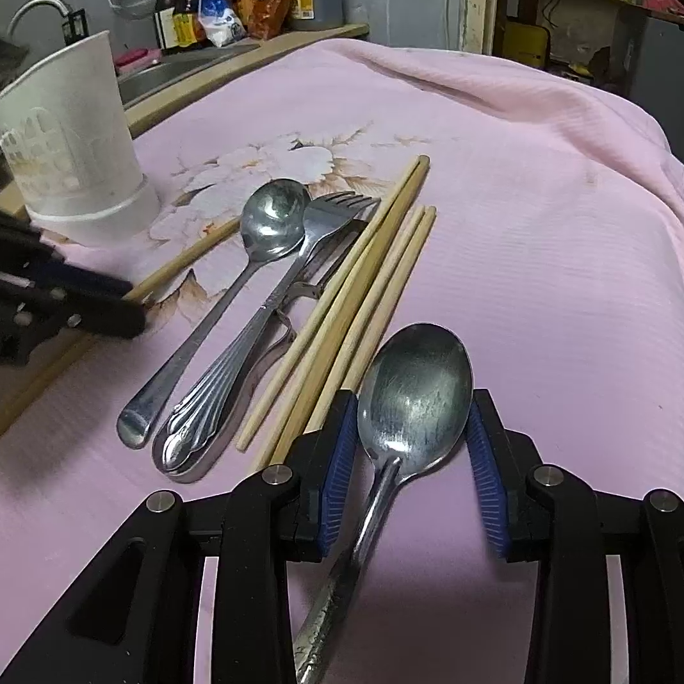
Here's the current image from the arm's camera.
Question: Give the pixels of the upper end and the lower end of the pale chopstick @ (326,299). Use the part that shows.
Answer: (421,152) and (240,450)

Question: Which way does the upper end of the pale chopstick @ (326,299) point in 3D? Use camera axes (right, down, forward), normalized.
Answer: (0.42, -0.78, 0.46)

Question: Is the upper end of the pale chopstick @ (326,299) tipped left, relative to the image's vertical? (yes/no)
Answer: No

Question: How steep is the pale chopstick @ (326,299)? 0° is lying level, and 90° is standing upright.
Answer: 2 deg

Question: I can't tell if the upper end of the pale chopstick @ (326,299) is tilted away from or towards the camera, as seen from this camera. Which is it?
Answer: Away

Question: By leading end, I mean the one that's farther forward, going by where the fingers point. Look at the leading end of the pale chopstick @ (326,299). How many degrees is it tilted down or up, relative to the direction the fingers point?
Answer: Up by 36 deg

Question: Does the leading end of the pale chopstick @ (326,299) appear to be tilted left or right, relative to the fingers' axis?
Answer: Right

